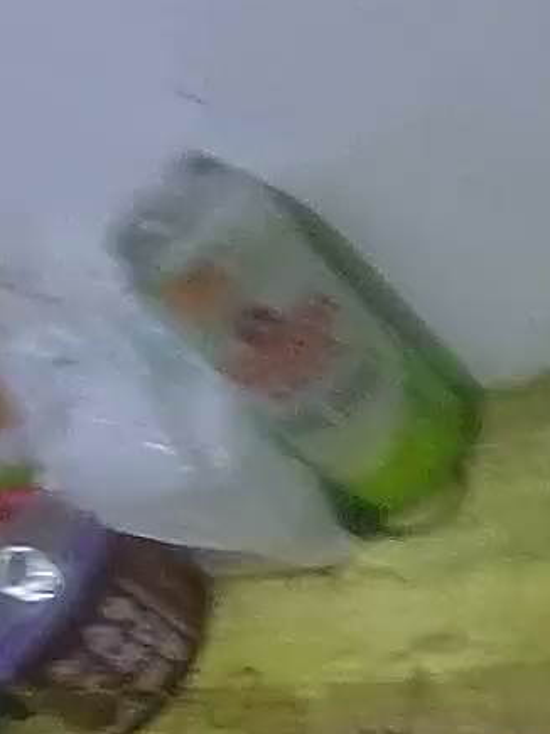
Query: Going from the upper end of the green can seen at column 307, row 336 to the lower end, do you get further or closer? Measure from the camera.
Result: further
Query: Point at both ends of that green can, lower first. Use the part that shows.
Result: column 457, row 496 and column 157, row 177
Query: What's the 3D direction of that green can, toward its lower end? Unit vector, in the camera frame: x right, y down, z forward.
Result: [0.64, 0.65, 0.41]
